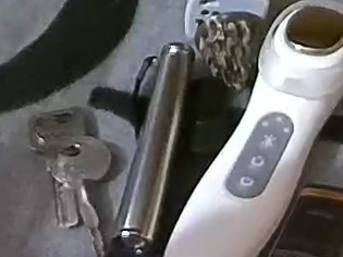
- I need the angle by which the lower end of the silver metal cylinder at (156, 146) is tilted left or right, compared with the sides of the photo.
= 13° left
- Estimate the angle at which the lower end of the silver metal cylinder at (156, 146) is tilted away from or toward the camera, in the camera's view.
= 35° toward
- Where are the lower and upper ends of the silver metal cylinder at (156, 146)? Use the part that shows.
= (131, 248) and (178, 42)
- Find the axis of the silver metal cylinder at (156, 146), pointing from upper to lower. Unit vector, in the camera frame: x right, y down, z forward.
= [-0.14, 0.80, -0.59]
